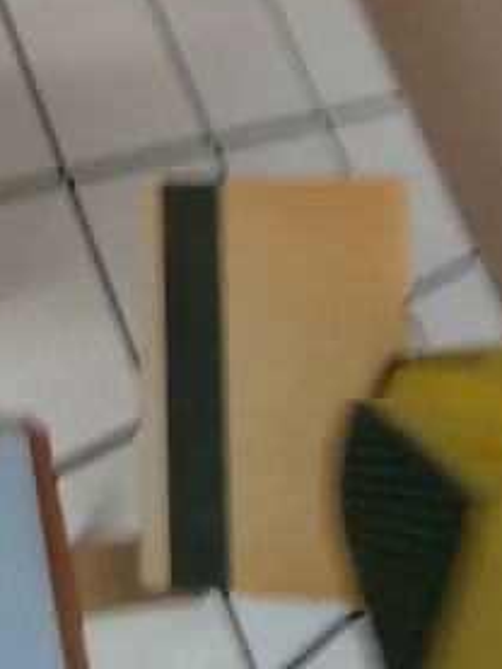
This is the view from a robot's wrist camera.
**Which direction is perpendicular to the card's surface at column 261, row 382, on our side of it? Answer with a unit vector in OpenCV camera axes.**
[0.06, 0.16, -0.99]

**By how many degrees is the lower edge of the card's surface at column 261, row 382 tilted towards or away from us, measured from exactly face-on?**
away by 12°

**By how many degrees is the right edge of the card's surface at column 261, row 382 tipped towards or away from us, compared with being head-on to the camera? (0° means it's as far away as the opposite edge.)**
away by 4°

